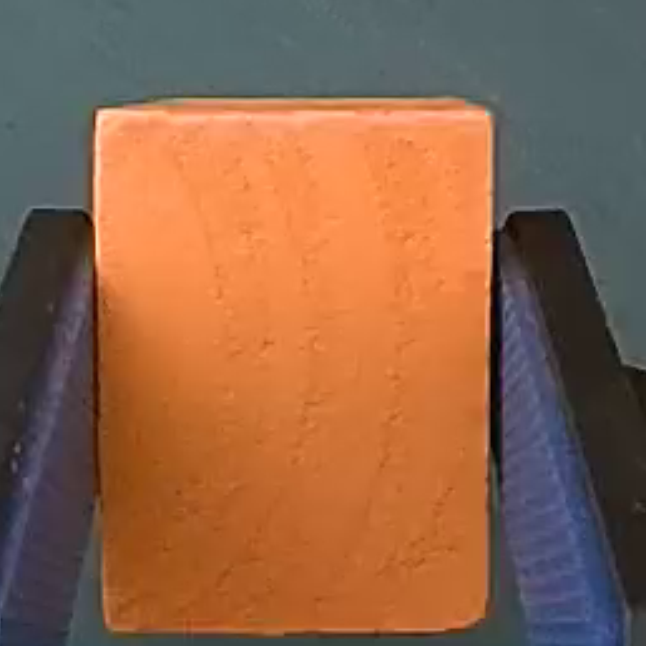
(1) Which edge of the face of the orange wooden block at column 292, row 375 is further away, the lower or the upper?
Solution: the lower edge
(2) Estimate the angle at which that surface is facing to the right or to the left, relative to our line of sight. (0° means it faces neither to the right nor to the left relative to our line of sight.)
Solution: 3° to the left
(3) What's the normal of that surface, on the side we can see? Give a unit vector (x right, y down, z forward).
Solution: (-0.03, 0.24, -0.97)
